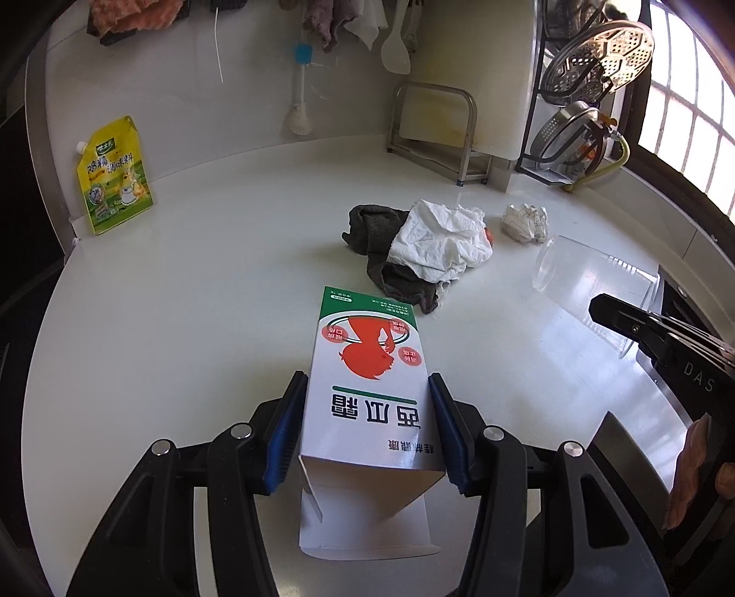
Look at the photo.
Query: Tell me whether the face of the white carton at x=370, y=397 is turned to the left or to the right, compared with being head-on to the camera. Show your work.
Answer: Normal (right, down, forward): (0.28, -0.80, -0.54)
Result: right
